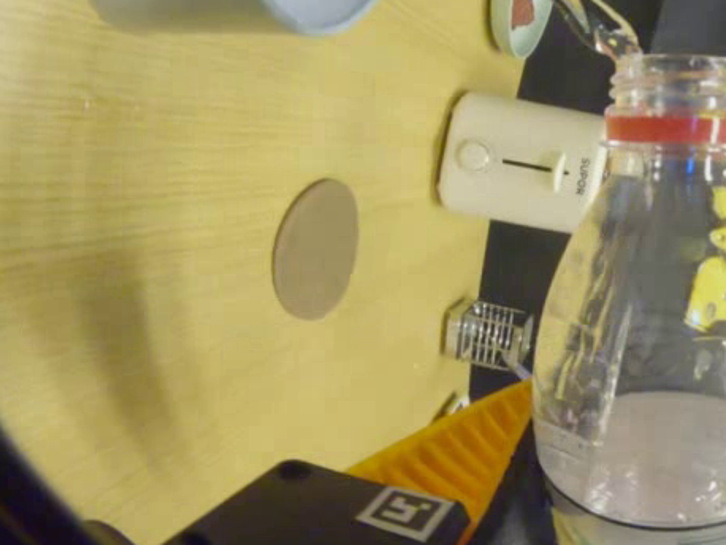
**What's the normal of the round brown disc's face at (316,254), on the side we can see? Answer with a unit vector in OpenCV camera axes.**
x=0.85, y=0.27, z=-0.46

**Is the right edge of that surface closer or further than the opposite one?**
further

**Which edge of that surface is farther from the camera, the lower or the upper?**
the lower edge

